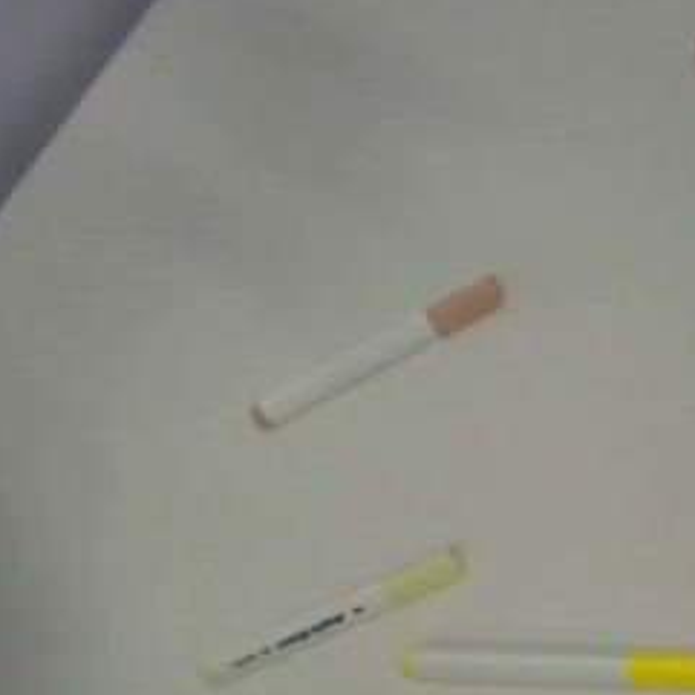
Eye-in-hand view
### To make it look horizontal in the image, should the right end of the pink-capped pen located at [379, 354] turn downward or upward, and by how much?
turn it 29° down

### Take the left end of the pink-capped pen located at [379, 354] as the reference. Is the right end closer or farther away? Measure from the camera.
closer

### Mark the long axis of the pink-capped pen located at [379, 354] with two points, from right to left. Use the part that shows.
[504, 285] and [255, 423]

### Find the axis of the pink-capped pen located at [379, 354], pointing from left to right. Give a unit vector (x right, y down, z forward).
[0.81, -0.46, -0.37]

